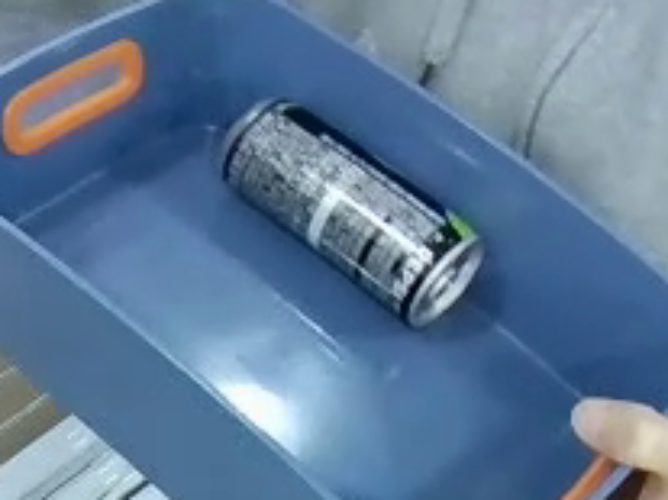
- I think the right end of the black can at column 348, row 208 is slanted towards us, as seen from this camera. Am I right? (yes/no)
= Yes.
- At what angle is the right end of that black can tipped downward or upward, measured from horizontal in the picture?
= Downward by 37 deg.
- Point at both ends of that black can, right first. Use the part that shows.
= column 458, row 296 and column 234, row 125
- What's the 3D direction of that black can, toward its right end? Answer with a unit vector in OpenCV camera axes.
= x=0.73, y=0.59, z=-0.35
